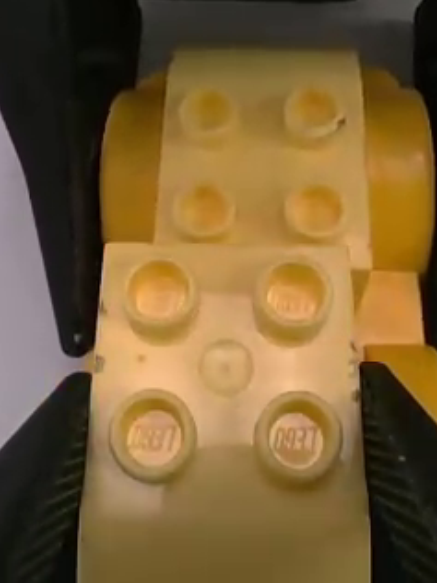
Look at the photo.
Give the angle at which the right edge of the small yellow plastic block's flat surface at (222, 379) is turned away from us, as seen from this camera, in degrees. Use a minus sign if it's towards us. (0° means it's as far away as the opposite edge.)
-1
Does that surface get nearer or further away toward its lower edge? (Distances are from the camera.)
Nearer.
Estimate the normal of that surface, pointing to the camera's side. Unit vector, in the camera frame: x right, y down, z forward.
(-0.02, -0.29, -0.96)
